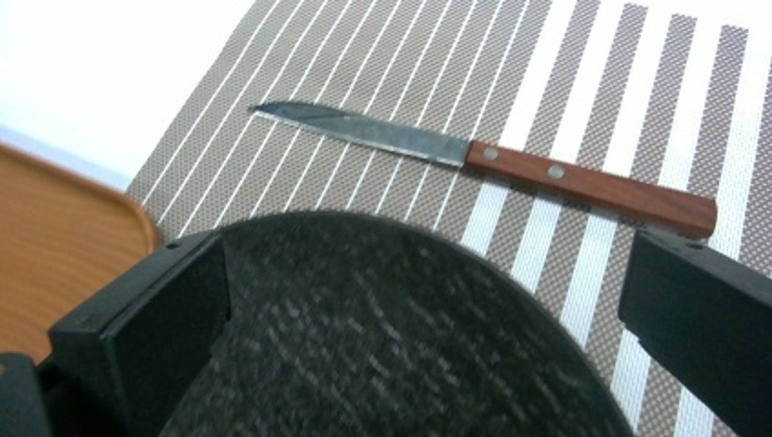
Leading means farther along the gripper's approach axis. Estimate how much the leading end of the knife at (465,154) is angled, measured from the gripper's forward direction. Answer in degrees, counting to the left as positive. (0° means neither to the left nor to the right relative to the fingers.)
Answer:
70
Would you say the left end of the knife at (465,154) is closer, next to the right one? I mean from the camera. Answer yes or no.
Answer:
No.
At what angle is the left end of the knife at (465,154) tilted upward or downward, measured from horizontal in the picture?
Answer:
Up by 14 degrees.
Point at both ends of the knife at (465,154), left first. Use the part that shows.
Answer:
(251,101) and (718,217)
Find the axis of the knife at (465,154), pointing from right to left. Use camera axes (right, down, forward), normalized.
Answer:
[-0.92, -0.29, 0.26]
